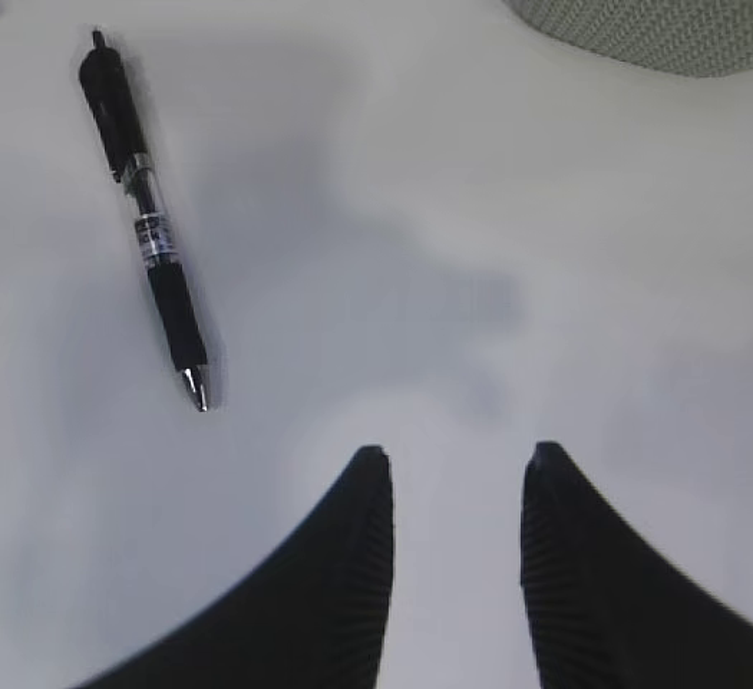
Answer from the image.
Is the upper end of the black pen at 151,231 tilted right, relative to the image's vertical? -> no
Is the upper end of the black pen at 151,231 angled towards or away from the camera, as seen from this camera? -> away from the camera
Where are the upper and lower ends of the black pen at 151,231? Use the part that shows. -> 89,31 and 207,409
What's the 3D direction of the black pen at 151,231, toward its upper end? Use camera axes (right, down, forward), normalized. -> (-0.32, -0.94, 0.11)
